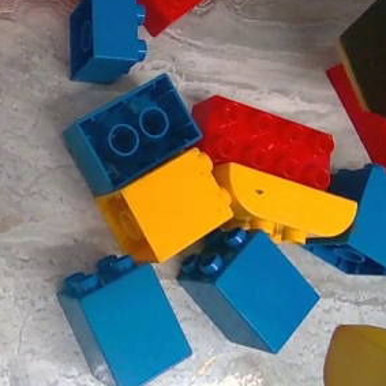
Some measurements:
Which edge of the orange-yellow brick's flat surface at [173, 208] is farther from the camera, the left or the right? Right.
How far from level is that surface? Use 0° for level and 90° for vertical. 2°.
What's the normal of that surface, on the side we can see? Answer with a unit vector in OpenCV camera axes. (0.48, -0.14, -0.87)
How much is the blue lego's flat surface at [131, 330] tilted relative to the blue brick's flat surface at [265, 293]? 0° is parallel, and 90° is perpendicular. 2°.
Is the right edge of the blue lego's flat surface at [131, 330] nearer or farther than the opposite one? Farther.
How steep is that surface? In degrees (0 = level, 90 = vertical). 3°.
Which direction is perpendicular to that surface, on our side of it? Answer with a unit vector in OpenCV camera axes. (0.45, -0.12, -0.89)
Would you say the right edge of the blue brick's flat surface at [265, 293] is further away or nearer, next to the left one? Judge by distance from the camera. Further away.
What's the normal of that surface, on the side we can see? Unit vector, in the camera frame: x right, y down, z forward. (0.47, -0.11, -0.88)
